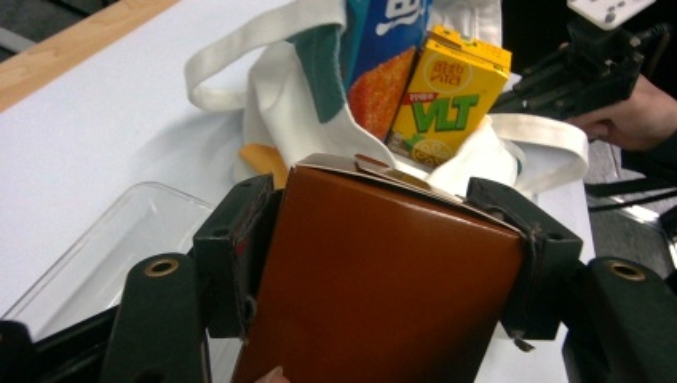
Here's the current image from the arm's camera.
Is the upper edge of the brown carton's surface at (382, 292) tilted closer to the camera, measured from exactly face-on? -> yes
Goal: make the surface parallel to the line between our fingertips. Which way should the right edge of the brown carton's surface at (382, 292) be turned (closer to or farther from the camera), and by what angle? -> turn it 4 degrees farther from the camera
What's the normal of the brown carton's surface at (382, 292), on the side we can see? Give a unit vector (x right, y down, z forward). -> [-0.07, 0.12, -0.99]
